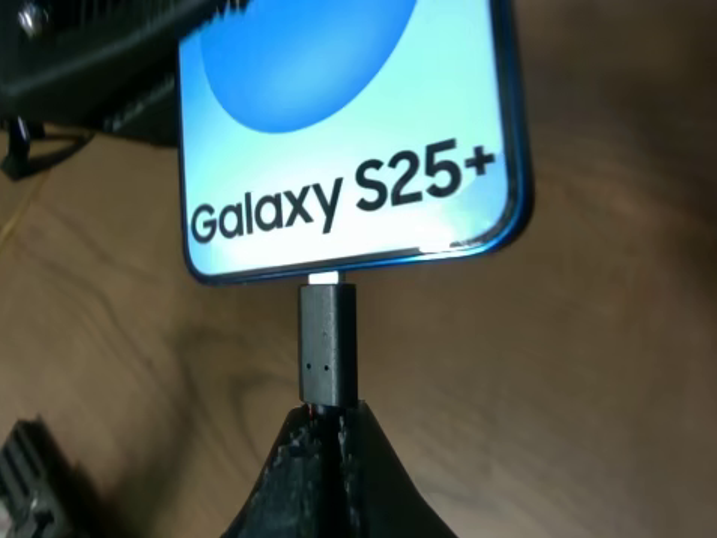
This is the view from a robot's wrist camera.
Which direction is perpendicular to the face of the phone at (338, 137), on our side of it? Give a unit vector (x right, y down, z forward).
x=-0.46, y=-0.01, z=-0.89
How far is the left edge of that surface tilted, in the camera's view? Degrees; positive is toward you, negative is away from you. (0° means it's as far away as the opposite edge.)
-30
